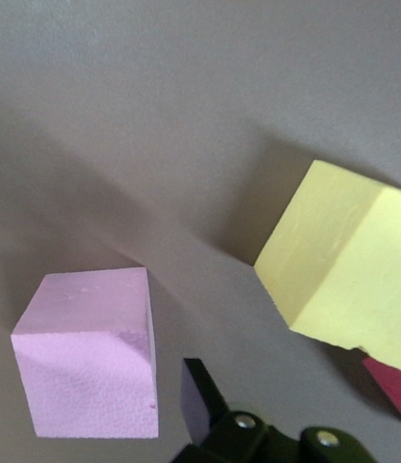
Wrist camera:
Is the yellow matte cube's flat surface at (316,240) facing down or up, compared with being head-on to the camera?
Up
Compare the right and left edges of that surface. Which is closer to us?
Right
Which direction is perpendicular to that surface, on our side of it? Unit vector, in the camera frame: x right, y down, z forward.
x=-0.90, y=-0.35, z=-0.26
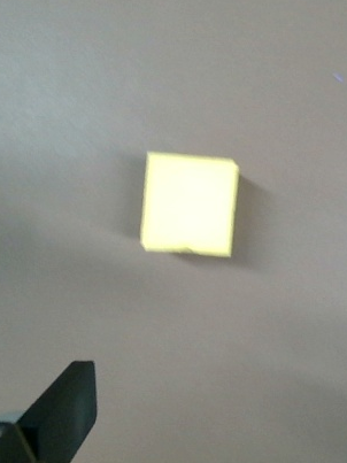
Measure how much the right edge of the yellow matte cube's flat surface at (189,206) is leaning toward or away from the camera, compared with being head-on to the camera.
Toward by 6 degrees
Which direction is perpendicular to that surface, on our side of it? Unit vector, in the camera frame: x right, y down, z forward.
x=-0.13, y=0.04, z=-0.99
